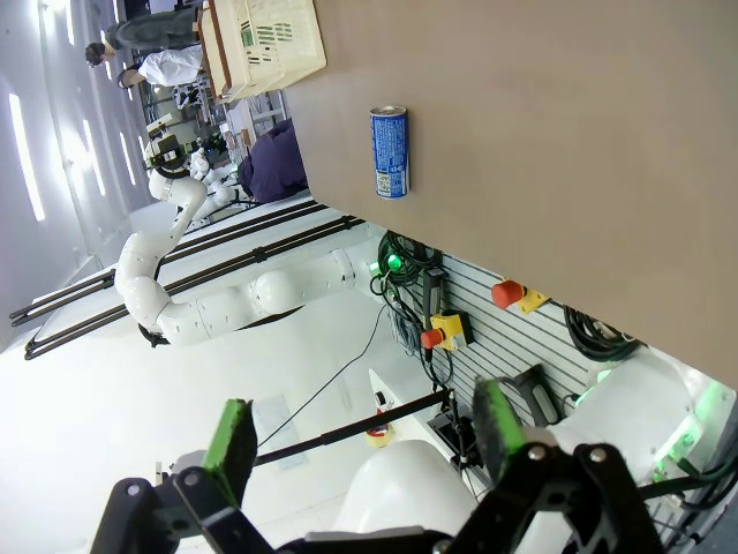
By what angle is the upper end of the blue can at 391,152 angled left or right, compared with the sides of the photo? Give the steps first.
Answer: Ends: upper 389,106; lower 392,199
Result: Left by 2°
